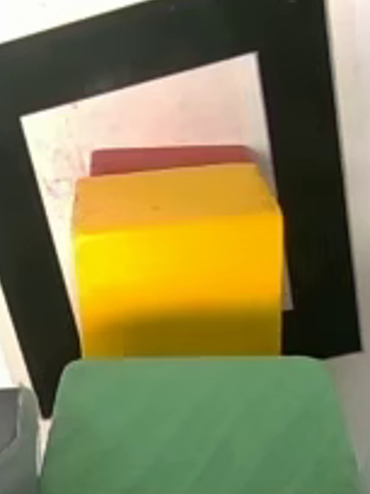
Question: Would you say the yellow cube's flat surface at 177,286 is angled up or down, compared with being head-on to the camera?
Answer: down

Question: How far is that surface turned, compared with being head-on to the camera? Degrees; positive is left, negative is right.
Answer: -2

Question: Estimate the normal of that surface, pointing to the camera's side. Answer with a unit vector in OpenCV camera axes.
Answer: (0.03, 0.27, -0.96)

